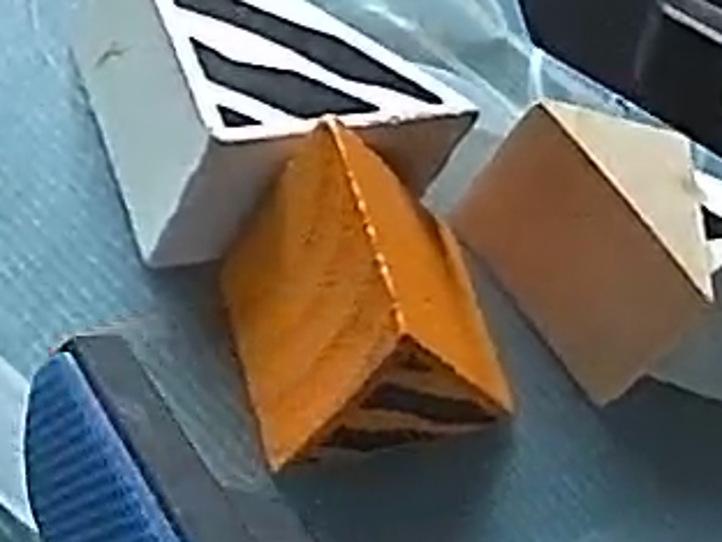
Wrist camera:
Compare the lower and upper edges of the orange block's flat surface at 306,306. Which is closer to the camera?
Upper

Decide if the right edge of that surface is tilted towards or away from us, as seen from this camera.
Towards

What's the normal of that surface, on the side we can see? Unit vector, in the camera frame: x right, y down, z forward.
(-0.83, 0.08, -0.55)

